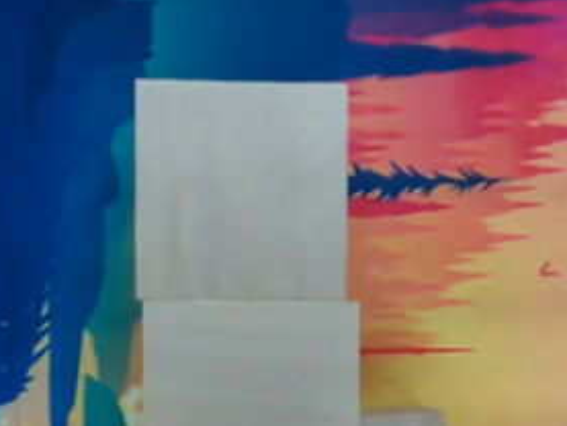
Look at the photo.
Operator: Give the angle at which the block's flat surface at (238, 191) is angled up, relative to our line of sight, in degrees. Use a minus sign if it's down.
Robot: 8
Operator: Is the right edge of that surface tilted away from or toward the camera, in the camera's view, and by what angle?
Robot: away by 3 degrees
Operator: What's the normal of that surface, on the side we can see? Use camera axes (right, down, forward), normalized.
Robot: [0.11, -0.12, -0.99]
